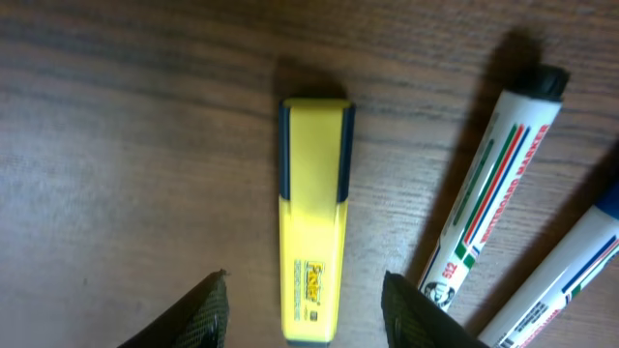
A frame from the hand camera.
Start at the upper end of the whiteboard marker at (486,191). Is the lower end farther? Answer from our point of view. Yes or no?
Yes.
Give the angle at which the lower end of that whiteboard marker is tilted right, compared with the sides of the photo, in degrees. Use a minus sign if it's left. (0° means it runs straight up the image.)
-25
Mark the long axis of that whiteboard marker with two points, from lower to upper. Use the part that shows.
(433,303) and (544,65)
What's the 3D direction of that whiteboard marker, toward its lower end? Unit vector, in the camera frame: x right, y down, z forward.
x=-0.14, y=0.88, z=0.46
